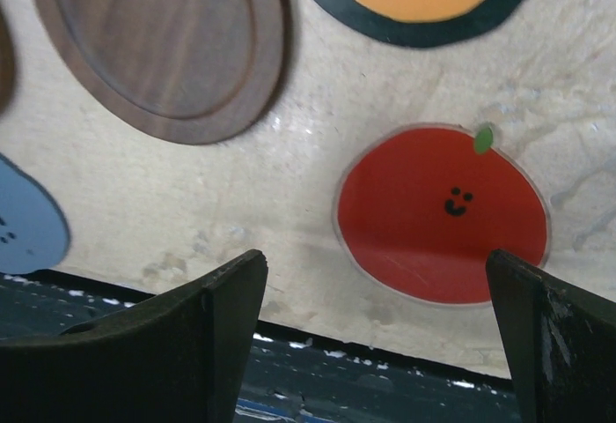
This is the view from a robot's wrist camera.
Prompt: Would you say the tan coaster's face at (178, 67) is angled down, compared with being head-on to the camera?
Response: Yes.

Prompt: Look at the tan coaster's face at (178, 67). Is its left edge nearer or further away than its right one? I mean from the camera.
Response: Further away.

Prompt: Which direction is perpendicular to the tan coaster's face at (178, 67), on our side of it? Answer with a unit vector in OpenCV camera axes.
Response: [-0.34, 0.43, -0.84]

